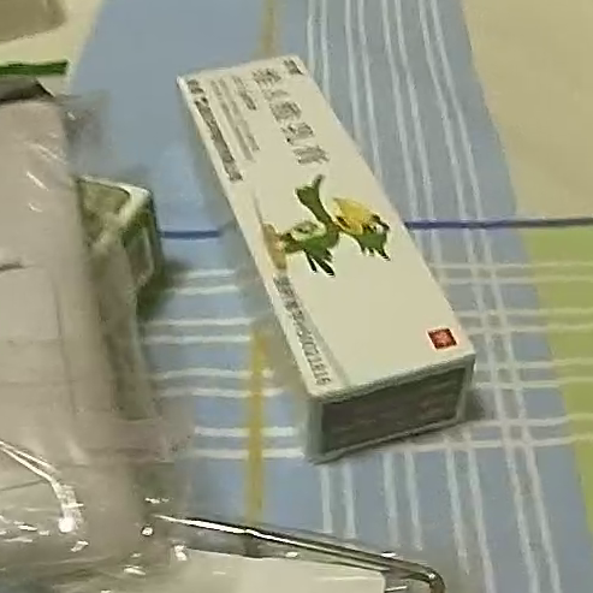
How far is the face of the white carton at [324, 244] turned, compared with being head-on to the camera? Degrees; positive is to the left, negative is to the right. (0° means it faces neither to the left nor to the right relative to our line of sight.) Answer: 0
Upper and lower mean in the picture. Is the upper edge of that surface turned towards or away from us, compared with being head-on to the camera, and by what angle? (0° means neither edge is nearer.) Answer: Away by 45°.
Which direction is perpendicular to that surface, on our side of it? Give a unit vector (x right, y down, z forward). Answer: (-0.02, -0.67, -0.74)
